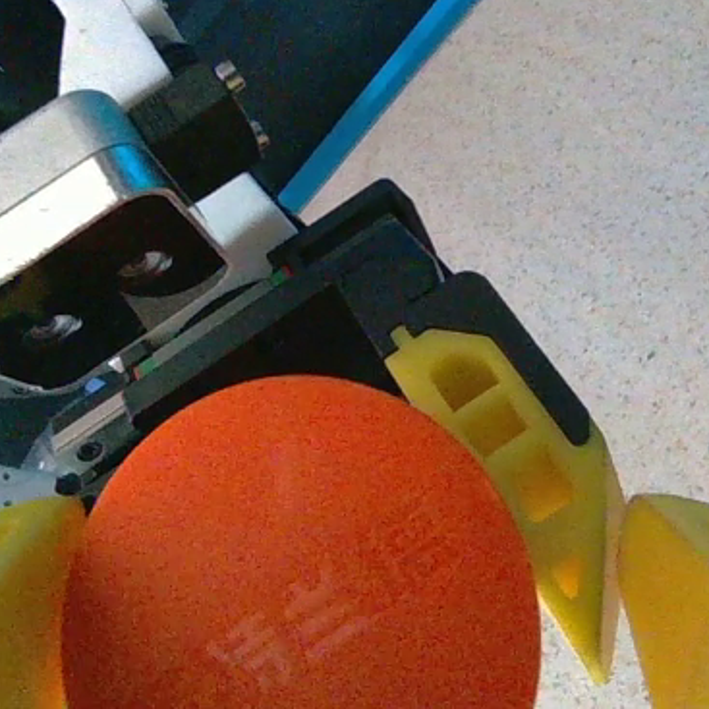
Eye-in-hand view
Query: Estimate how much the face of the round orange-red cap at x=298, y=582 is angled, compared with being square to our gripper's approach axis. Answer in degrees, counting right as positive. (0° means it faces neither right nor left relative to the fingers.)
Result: -1
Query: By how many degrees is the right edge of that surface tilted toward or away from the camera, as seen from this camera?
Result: toward by 5 degrees
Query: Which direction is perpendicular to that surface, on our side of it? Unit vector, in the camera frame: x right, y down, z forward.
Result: (-0.01, -0.19, -0.98)
